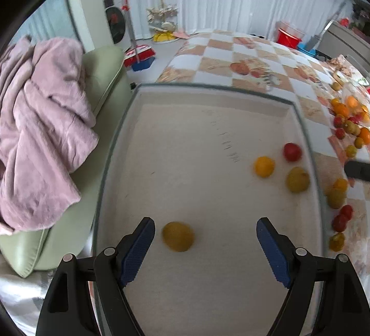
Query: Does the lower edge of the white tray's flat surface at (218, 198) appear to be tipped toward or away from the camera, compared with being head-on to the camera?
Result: toward
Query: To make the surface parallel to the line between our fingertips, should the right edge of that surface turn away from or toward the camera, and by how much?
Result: turn it 4° toward the camera
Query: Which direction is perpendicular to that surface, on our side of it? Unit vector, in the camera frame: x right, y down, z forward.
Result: (-0.04, -0.41, -0.91)
